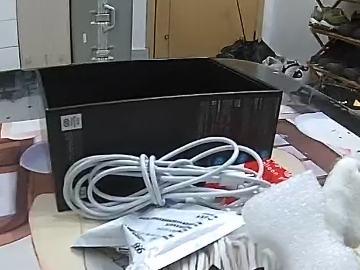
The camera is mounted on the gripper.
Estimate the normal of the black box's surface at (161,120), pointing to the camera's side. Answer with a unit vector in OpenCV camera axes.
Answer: [0.41, 0.35, -0.84]
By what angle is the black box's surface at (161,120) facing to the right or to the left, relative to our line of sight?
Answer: right by 23°
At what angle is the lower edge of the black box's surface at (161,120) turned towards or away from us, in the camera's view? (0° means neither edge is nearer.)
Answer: away by 20°
